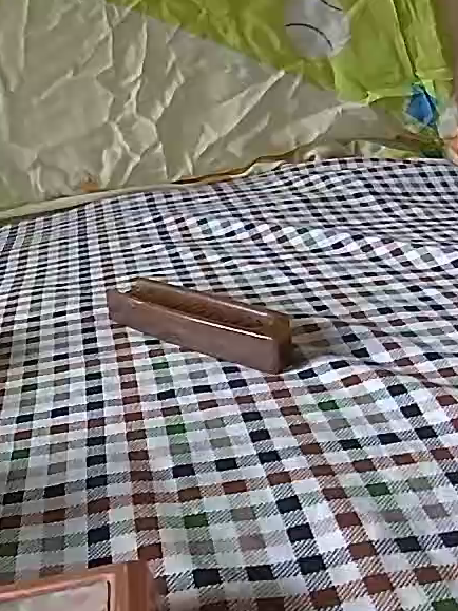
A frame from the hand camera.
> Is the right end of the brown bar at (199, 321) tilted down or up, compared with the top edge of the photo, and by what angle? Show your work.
Ends: right (291, 351); left (106, 295)
Result: 17 degrees down
